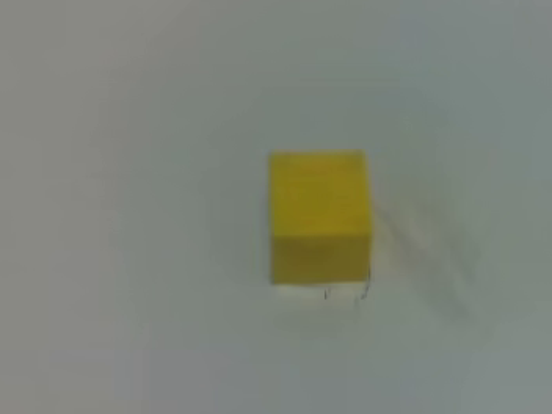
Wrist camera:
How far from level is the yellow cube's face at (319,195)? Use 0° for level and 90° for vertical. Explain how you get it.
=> Normal (right, down, forward): [-0.01, -0.54, -0.84]
Up: [-0.03, -0.52, -0.85]
Result: 2°.
